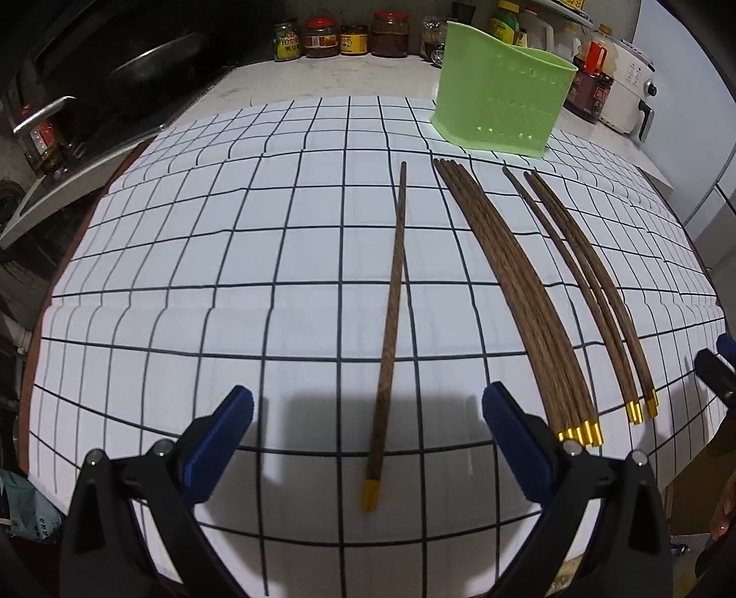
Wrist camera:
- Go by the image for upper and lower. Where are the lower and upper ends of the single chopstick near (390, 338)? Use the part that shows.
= (368, 512) and (405, 162)
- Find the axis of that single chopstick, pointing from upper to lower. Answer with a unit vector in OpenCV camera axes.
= (-0.13, 0.85, -0.50)
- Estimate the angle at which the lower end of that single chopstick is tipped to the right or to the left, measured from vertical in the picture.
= Left by 6°
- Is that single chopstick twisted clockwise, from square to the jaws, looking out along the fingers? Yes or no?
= Yes
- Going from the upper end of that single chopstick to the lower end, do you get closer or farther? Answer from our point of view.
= Closer
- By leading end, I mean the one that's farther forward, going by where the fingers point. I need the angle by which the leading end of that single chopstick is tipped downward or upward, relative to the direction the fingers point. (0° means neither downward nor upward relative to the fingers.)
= Up by 47°
